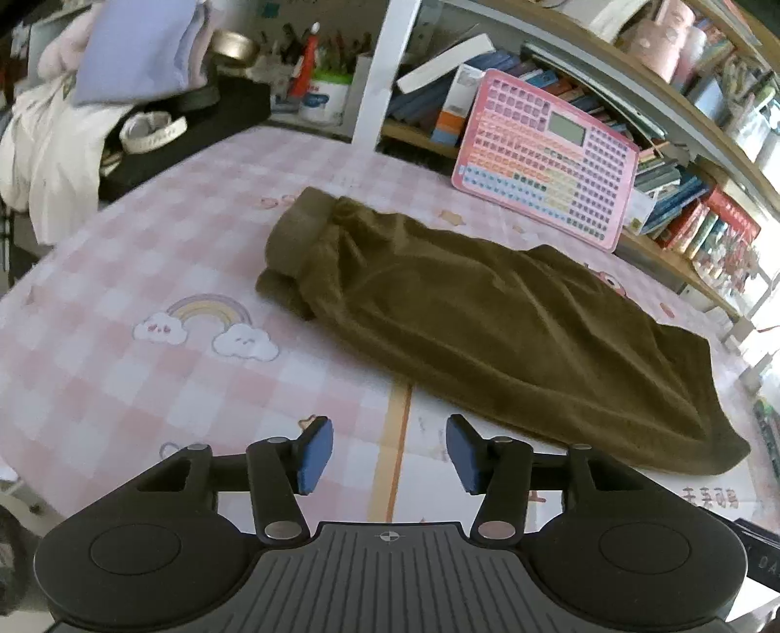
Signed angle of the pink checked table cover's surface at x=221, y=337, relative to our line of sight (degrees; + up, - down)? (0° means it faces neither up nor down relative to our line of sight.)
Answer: 41
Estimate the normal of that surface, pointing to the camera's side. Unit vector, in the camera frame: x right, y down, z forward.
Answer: x=0.27, y=-0.70, z=-0.67
